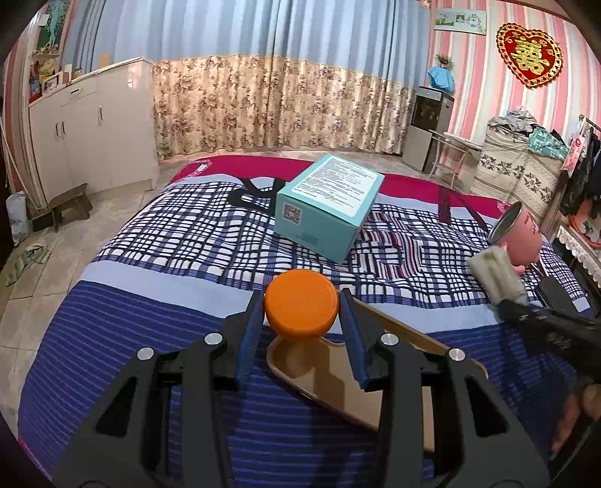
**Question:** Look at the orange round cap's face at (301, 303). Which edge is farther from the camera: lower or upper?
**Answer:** upper

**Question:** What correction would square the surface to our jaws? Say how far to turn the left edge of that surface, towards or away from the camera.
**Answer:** turn it away from the camera by 2 degrees

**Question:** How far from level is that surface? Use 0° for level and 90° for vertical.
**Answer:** 10 degrees

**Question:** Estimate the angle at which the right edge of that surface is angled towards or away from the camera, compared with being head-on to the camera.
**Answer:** away by 3 degrees

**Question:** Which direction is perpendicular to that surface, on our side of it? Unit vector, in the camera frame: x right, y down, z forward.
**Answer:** x=0.04, y=-0.66, z=-0.75

